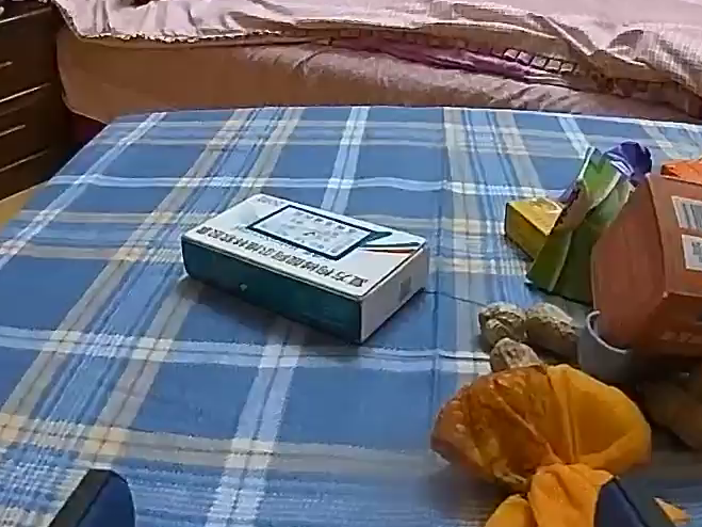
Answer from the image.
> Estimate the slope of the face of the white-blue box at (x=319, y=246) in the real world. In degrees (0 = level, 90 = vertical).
1 degree
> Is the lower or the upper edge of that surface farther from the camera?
Upper
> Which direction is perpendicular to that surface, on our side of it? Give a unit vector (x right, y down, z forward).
[-0.02, -0.86, -0.51]
